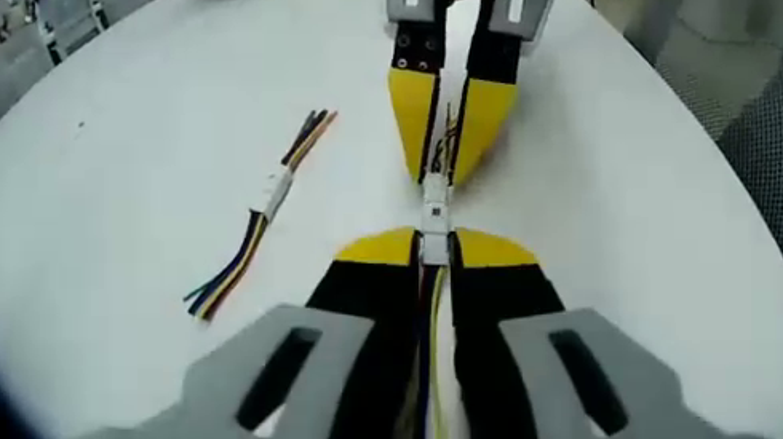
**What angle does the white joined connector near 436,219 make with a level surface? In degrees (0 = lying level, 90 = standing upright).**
1°

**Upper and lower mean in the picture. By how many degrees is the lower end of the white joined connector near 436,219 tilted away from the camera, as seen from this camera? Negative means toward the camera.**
-35

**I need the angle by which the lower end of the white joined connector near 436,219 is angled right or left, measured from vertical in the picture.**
1° left

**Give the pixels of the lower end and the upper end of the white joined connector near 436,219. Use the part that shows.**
435,265 and 437,173

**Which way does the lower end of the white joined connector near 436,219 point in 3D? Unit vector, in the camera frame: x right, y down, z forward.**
(-0.11, 0.83, -0.55)

